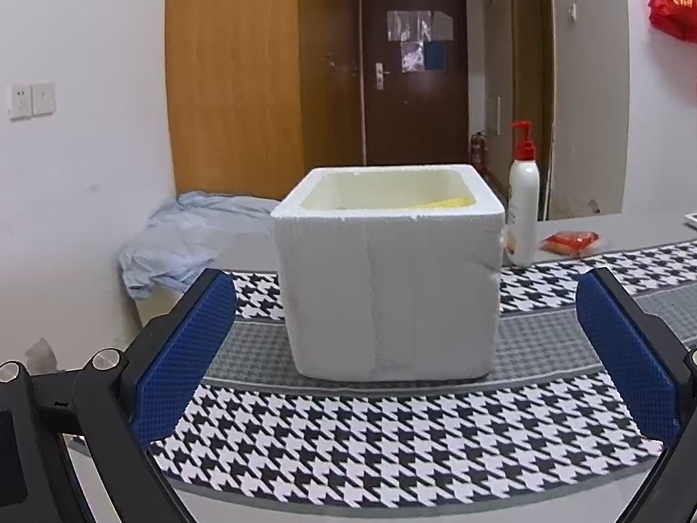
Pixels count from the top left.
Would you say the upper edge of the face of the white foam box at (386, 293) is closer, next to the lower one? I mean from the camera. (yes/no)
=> Yes.
